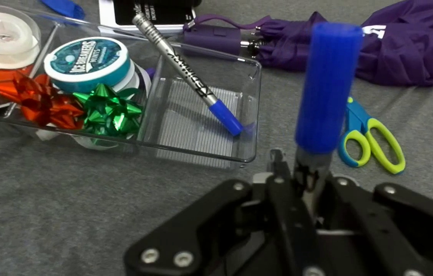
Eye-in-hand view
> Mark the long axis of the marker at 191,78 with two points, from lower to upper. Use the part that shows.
240,133 and 135,15
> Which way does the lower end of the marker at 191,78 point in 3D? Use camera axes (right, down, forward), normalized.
[0.66, 0.73, 0.17]
